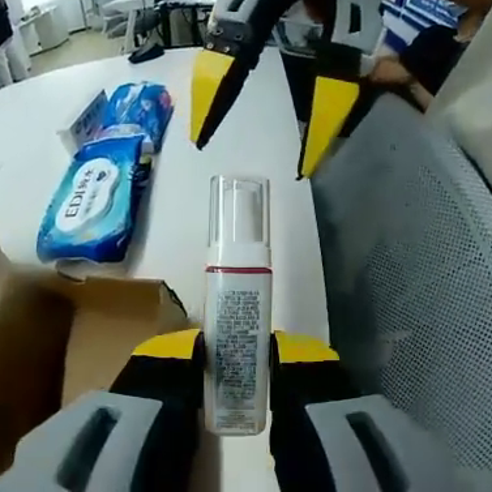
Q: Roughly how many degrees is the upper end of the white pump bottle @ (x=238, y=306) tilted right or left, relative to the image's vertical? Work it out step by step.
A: Ends: upper (x=237, y=175); lower (x=238, y=435)
Result: 0 deg
